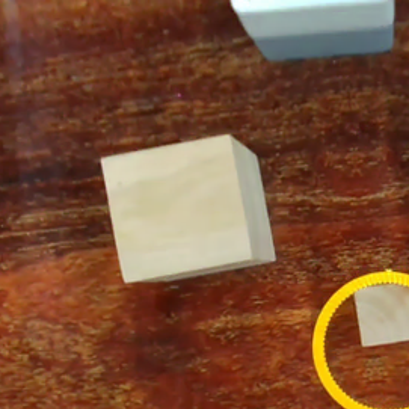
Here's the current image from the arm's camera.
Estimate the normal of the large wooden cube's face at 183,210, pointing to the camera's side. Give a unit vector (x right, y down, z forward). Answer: [-0.26, -0.09, -0.96]
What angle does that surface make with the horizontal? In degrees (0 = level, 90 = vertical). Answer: 1°
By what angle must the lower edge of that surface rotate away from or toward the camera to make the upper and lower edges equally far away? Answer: Turn it 5° away from the camera
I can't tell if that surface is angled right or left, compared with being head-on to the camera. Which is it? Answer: Left
